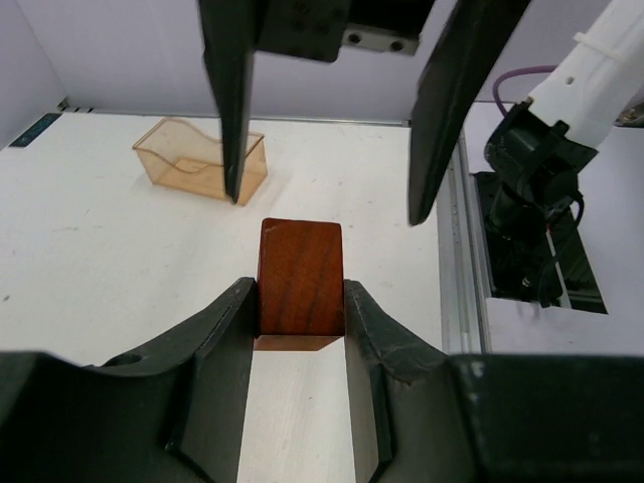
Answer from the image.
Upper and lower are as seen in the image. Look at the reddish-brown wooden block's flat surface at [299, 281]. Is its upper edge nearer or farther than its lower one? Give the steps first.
Normal (right, down, forward): x=0.16, y=-0.38, z=-0.91
Result: Farther.

